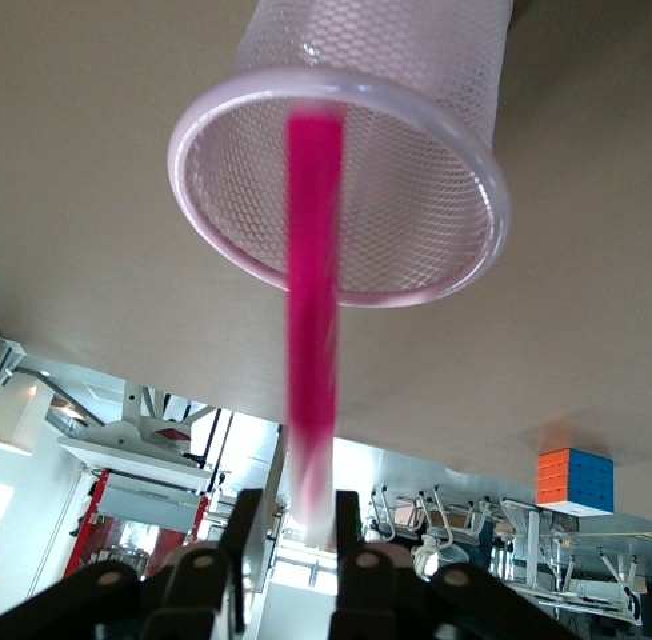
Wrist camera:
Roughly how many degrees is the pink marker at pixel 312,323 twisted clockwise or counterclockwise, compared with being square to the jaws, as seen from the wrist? 2 deg CW
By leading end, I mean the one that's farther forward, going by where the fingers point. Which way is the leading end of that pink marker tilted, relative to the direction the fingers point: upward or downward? down
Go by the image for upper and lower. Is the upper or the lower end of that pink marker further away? lower
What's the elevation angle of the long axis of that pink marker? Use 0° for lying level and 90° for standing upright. 43 deg
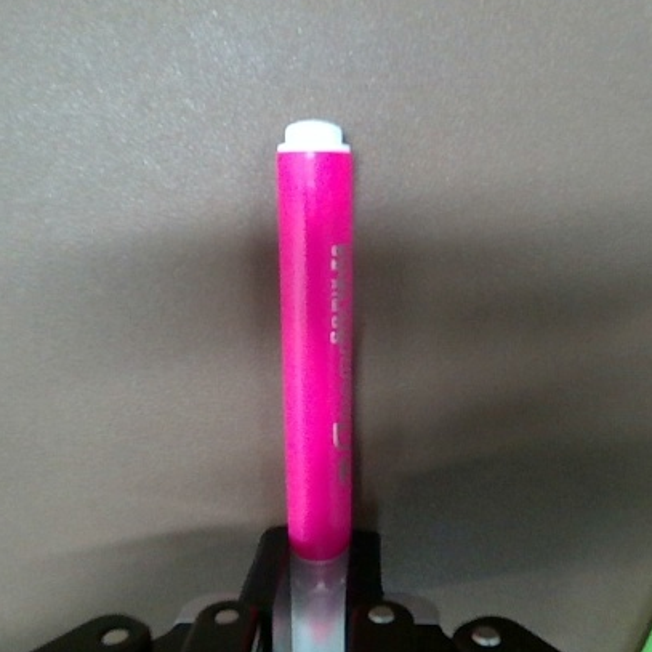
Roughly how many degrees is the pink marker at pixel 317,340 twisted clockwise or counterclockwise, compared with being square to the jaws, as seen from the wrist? 2 deg CW
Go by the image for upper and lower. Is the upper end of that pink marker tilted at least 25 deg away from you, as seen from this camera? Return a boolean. false
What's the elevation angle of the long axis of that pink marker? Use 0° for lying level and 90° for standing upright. 1 deg
